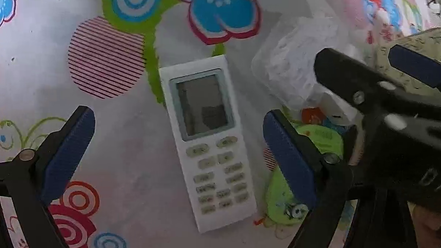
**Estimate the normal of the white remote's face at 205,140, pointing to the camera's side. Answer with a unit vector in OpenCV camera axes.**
[0.30, 0.10, -0.95]

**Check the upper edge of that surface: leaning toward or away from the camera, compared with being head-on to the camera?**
toward

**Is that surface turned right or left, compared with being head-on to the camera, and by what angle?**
14 degrees right

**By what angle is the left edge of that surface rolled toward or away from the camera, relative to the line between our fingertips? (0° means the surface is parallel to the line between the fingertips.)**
6 degrees toward

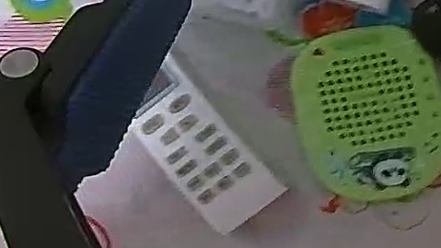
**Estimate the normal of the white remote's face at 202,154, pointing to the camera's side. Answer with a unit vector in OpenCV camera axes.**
[-0.24, 0.07, -0.97]

